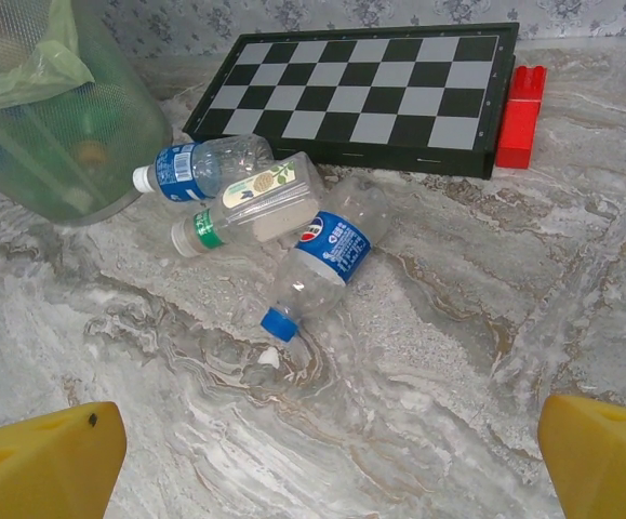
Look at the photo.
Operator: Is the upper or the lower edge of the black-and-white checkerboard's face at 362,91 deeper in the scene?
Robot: Upper
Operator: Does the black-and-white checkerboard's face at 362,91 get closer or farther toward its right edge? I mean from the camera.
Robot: Closer
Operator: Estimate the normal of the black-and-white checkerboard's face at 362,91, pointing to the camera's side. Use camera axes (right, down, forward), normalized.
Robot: [-0.29, -0.47, -0.83]
